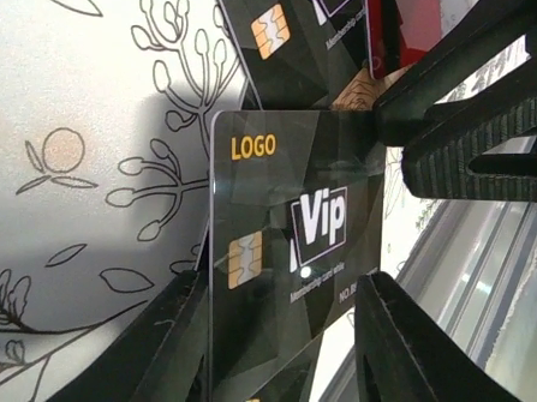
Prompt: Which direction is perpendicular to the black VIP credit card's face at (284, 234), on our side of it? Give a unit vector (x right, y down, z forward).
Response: (0.80, 0.14, -0.58)

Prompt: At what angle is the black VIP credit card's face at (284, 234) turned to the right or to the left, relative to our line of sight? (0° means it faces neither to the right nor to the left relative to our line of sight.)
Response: 56° right

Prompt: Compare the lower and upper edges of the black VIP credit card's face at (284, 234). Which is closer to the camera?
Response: upper

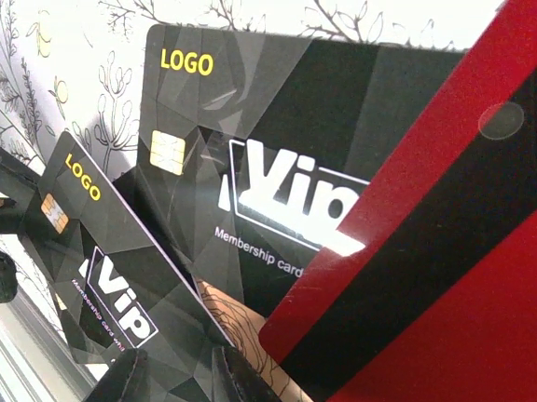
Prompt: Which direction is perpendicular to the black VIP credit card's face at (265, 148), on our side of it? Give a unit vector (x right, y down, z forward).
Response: (-0.55, 0.17, -0.82)

